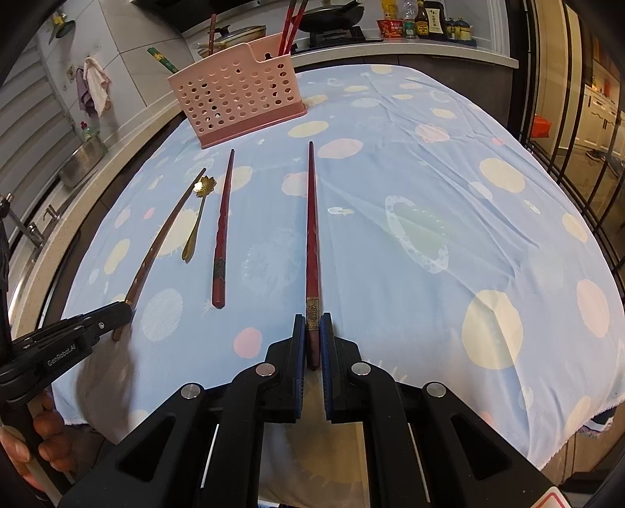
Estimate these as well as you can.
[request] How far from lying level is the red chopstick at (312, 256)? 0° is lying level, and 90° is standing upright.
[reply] 2°
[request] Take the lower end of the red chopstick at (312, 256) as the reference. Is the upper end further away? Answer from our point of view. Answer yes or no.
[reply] yes
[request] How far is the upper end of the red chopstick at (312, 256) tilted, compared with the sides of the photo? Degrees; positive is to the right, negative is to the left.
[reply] -1
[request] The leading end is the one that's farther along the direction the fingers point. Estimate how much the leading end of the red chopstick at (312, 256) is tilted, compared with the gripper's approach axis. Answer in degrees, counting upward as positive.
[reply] 38
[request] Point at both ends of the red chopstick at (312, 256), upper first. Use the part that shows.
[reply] (311, 142) and (314, 370)
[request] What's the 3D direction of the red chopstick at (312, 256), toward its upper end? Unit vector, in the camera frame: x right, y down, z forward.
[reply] [-0.01, -0.78, 0.63]
